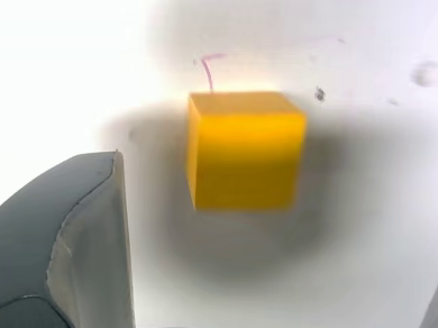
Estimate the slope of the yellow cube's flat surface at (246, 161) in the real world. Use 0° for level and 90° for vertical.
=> 1°
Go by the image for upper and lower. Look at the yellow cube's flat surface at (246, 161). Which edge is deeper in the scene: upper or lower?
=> The lower edge
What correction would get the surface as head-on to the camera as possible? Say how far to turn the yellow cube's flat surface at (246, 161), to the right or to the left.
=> Turn it 13° to the left
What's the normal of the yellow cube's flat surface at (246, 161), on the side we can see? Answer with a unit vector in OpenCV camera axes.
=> [0.16, 0.36, -0.92]
